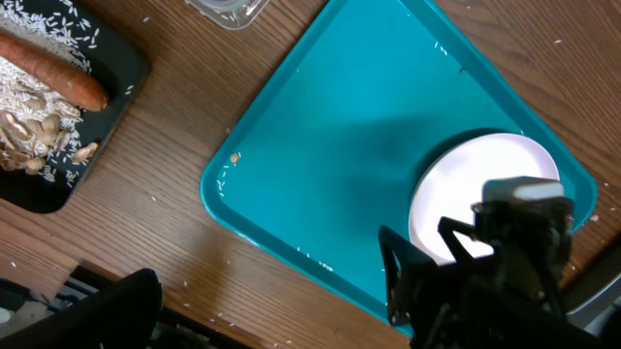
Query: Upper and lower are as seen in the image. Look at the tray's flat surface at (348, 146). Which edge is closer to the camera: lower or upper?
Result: Upper.
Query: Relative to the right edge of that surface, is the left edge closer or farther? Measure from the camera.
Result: Closer.
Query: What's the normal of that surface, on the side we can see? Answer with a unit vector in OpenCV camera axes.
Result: x=0.12, y=0.33, z=-0.94
